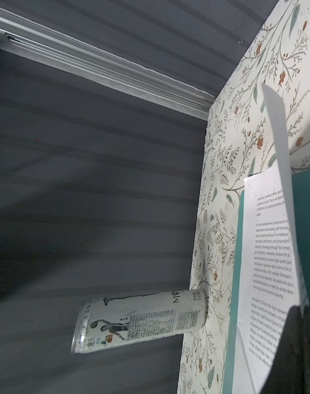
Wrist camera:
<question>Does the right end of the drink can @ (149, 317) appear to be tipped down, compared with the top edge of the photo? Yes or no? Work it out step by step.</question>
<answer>Ends: right (207, 308); left (74, 329)
Result: No.</answer>
